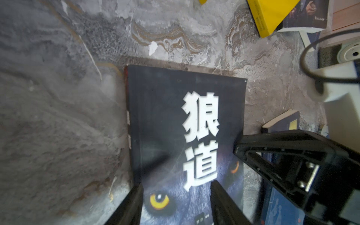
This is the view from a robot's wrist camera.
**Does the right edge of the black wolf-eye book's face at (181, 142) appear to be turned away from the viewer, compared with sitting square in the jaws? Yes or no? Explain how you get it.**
Normal (right, down, forward): (0.52, 0.08, -0.85)
Line between the fingertips: (1.00, 0.00, 0.02)
Result: Yes.

